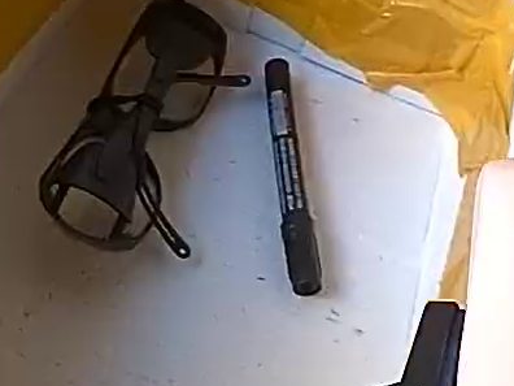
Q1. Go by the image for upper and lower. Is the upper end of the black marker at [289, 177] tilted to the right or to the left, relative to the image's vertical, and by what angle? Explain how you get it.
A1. Ends: upper [274, 58]; lower [309, 295]
Result: left by 9°

